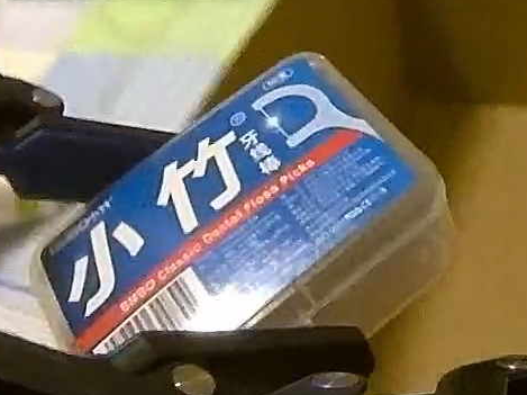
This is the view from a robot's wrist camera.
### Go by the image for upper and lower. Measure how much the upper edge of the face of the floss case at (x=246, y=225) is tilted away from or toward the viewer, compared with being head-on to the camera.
away by 35°

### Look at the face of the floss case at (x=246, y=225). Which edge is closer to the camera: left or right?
right

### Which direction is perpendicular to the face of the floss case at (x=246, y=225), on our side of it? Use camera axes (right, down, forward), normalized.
x=-0.33, y=-0.56, z=-0.76

